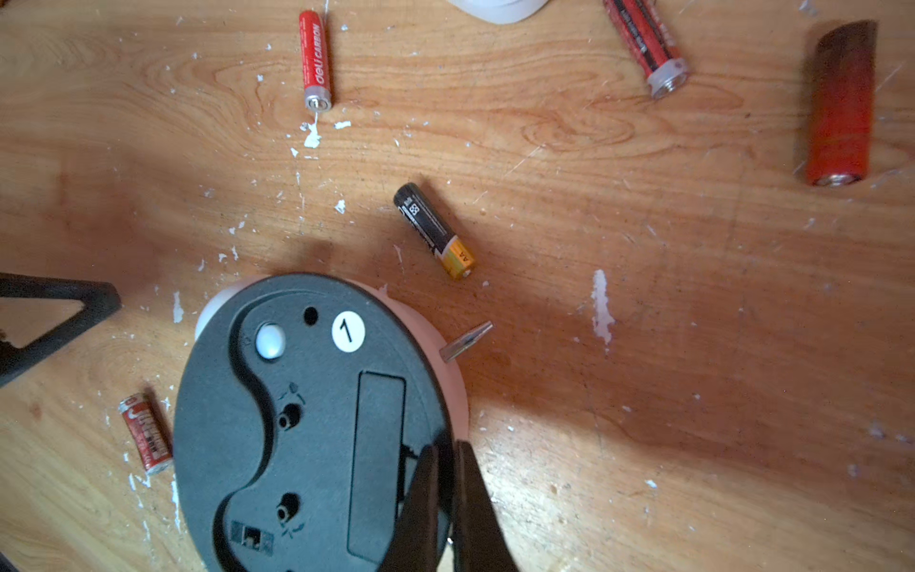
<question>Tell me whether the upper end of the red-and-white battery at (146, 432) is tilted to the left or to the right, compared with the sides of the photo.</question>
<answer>To the left.</answer>
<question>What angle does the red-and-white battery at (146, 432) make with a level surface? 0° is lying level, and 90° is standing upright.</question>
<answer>1°.</answer>
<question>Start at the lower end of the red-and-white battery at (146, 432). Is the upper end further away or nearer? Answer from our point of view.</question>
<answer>Further away.</answer>
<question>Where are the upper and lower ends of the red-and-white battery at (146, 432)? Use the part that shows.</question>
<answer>(130, 395) and (162, 470)</answer>
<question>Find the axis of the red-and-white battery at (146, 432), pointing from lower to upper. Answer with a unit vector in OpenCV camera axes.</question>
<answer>(-0.61, -0.77, 0.19)</answer>
